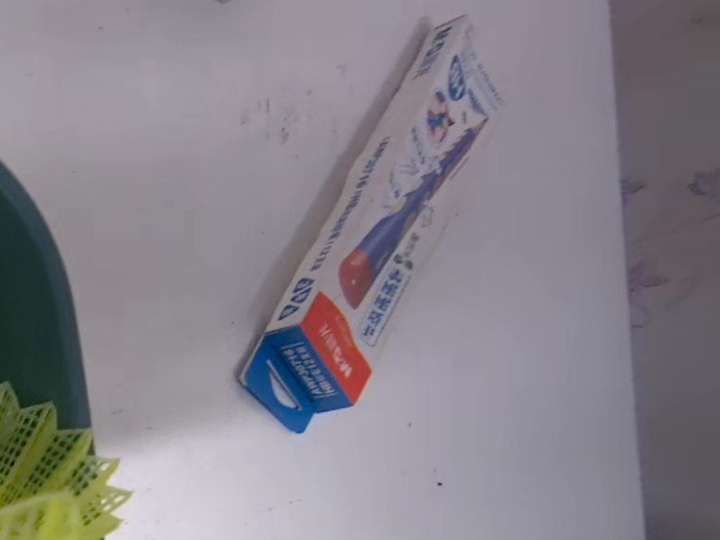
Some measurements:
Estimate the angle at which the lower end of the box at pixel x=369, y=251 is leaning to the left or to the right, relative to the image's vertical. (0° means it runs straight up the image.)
27 deg to the left
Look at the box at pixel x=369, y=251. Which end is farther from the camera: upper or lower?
the upper end
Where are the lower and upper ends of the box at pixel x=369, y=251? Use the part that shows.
x=280, y=426 and x=488, y=17
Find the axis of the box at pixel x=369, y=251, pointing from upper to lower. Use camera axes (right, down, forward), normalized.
x=-0.23, y=0.66, z=-0.71
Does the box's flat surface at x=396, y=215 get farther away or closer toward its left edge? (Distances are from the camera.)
closer
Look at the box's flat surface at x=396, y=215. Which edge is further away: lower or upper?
the upper edge
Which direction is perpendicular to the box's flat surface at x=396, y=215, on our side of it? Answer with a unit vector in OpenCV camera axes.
x=0.89, y=-0.18, z=-0.43
